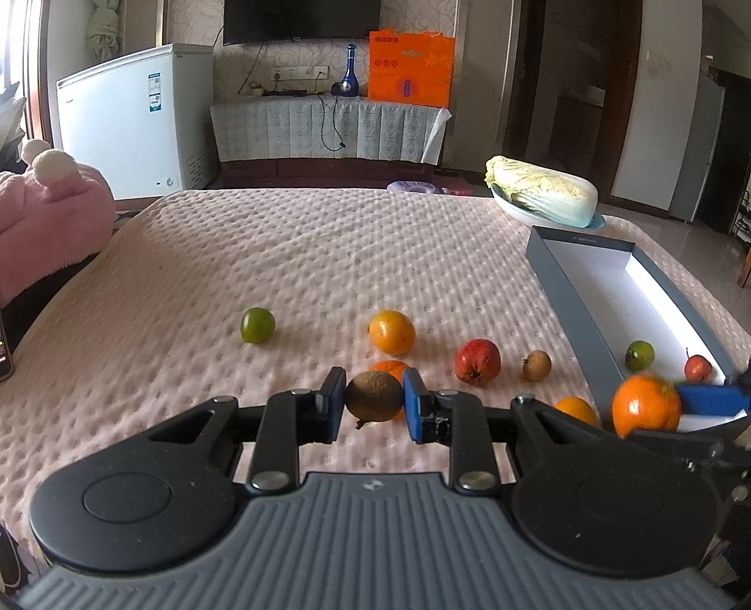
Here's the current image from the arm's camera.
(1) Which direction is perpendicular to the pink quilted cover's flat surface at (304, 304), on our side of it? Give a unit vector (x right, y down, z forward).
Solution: [0.07, -0.79, -0.61]
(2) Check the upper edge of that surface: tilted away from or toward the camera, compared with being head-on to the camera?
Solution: away
